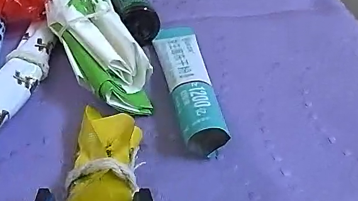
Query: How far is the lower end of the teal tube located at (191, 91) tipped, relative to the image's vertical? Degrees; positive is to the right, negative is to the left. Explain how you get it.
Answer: Ends: lower (212, 154); upper (169, 28)
Result: 19
